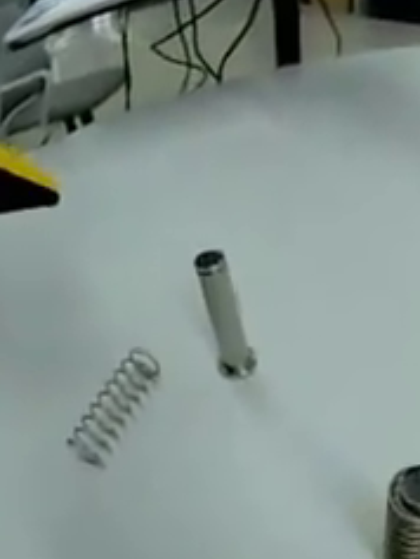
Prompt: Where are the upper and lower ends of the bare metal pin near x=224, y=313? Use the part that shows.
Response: x=207, y=250 and x=241, y=376

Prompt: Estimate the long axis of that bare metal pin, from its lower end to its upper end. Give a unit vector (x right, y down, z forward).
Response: x=-0.21, y=-0.75, z=-0.62

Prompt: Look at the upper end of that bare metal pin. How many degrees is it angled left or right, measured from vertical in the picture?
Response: 15 degrees left

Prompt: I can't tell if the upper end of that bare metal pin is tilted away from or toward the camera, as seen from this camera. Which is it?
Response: Toward the camera

